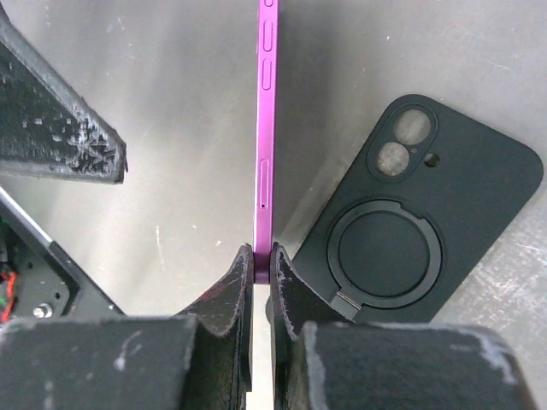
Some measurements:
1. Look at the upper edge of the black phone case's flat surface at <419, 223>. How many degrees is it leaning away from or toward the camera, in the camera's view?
7° toward the camera
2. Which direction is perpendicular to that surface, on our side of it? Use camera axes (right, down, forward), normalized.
(-0.40, 0.07, -0.92)
